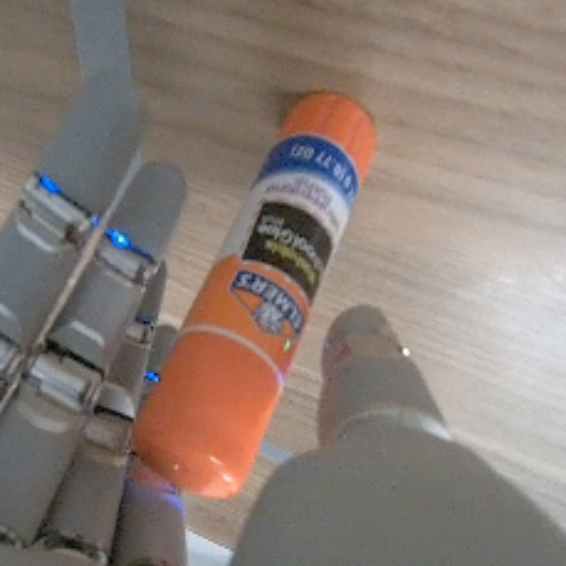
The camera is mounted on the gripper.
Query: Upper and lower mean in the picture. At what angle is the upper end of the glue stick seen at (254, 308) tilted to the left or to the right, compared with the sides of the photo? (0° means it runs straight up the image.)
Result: 23 deg to the right
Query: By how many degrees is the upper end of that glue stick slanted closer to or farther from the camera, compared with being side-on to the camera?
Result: 40 deg farther from the camera
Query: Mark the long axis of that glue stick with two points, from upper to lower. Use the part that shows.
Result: (345, 97) and (177, 486)
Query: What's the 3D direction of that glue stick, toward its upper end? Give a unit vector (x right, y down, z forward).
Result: x=0.31, y=-0.72, z=0.62
